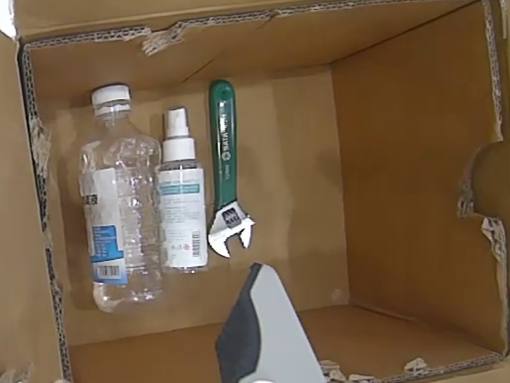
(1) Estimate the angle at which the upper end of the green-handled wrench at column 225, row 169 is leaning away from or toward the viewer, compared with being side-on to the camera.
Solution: 1 degree toward
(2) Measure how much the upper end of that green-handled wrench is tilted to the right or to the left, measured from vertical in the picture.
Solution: 4 degrees left
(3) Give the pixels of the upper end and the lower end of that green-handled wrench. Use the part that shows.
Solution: column 218, row 80 and column 232, row 256
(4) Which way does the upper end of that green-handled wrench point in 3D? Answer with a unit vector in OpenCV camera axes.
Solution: (-0.08, -0.99, -0.07)
